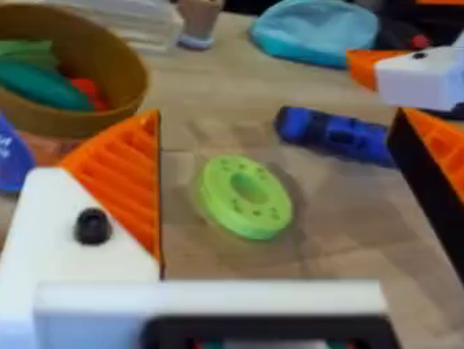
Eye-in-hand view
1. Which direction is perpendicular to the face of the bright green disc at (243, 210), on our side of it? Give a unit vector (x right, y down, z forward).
x=0.45, y=-0.67, z=-0.59
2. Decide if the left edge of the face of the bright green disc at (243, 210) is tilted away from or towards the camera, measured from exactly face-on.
Towards the camera
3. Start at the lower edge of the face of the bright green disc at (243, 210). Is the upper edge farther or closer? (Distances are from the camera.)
Farther
